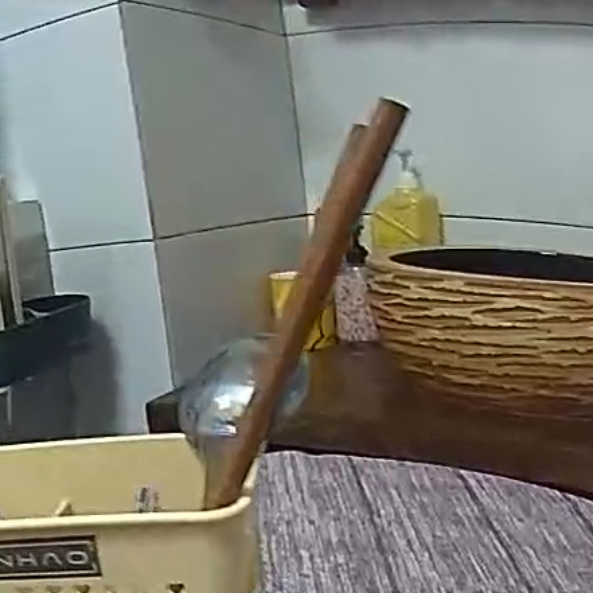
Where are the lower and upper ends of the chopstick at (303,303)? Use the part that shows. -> (219,513) and (386,97)
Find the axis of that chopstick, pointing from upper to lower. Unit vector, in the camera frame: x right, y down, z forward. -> (-0.36, 0.91, 0.19)
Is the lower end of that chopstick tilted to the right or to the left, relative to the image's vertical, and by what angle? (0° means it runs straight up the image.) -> left by 22 degrees
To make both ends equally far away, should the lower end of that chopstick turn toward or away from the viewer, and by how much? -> turn it toward the viewer by 12 degrees
